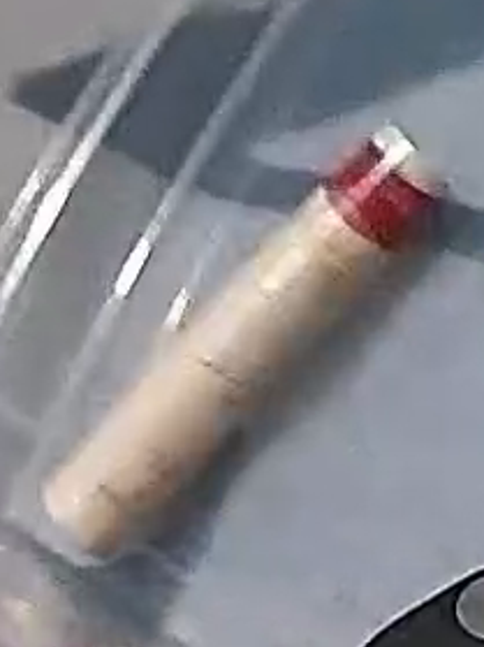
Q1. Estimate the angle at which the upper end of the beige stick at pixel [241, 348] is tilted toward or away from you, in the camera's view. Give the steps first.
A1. Ends: upper [421, 154]; lower [69, 545]
Axis, lower to upper (right, down, forward): x=0.68, y=-0.71, z=-0.16
Result: Toward by 10°

